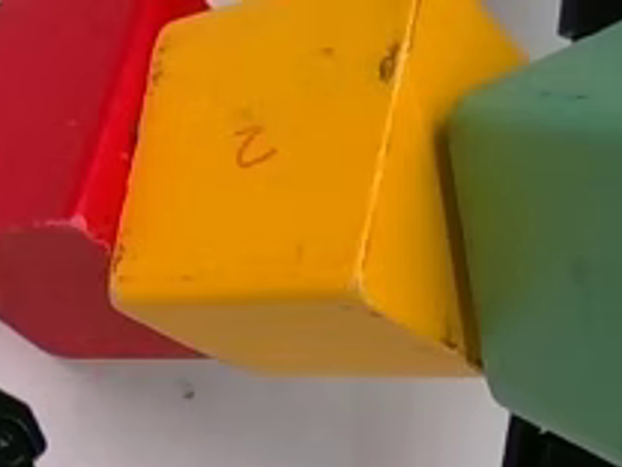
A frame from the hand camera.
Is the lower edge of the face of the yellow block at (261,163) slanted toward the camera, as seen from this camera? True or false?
True
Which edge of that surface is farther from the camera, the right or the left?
Left
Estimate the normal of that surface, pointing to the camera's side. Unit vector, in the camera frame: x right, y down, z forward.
(-0.51, -0.36, -0.78)
